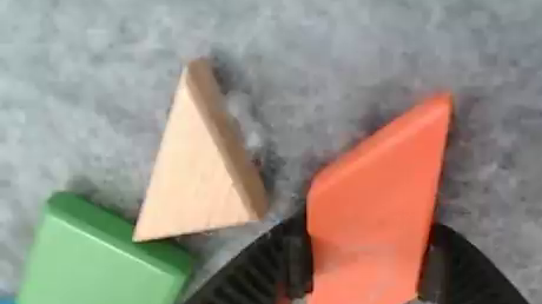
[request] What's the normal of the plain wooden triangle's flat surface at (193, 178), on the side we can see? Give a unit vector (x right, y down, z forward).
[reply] x=-0.32, y=0.47, z=-0.82
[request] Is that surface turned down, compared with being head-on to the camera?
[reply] yes
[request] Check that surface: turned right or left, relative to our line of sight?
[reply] left
